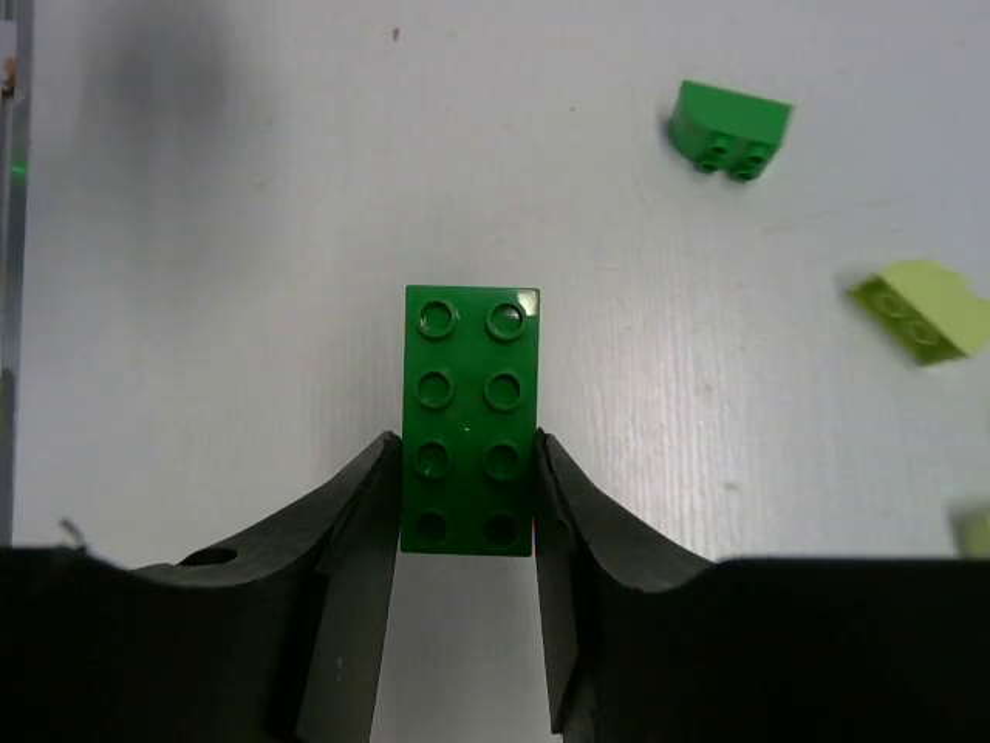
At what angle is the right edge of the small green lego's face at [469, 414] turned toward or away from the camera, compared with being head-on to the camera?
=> 3° toward
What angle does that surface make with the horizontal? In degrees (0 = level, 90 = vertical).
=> 7°
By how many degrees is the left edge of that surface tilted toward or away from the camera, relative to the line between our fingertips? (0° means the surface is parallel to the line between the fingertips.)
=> 0°
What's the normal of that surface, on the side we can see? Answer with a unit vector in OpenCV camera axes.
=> [0.00, -0.08, -1.00]
